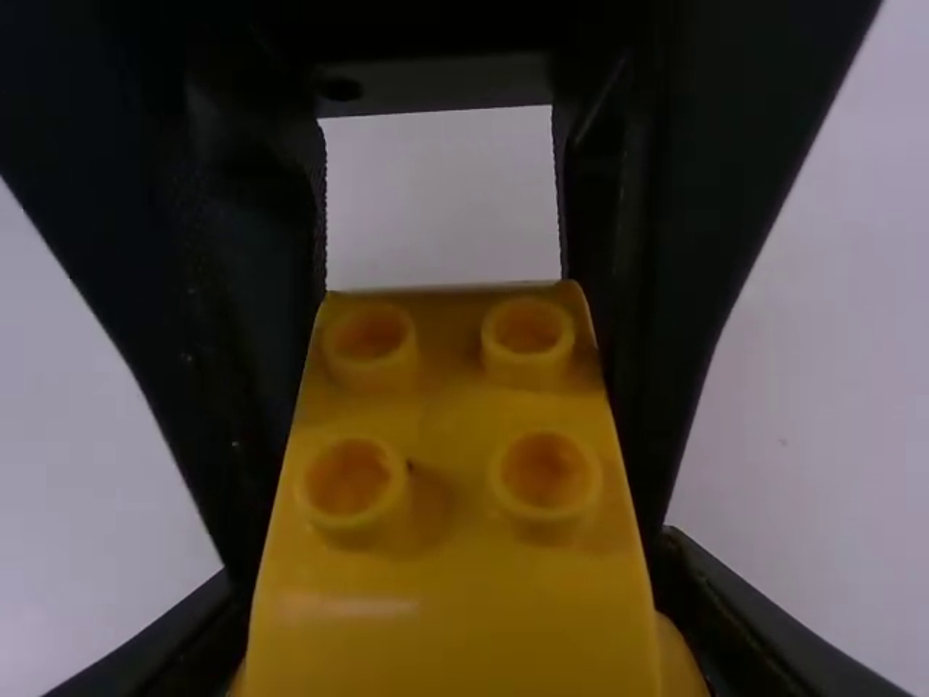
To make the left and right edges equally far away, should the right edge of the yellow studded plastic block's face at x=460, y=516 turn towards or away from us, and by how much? 0°
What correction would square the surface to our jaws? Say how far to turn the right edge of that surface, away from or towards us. Turn it 1° towards us
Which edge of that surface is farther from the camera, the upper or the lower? Upper
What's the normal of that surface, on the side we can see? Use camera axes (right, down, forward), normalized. [0.01, -0.59, -0.81]
